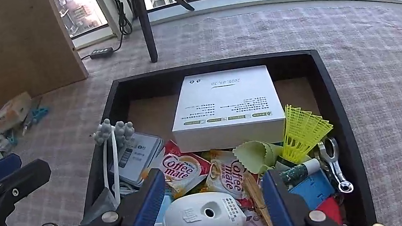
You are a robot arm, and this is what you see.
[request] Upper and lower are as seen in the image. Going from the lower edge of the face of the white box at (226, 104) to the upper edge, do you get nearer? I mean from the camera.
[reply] No
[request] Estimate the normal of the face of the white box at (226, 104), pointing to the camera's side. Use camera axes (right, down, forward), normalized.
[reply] x=-0.21, y=-0.77, z=-0.60
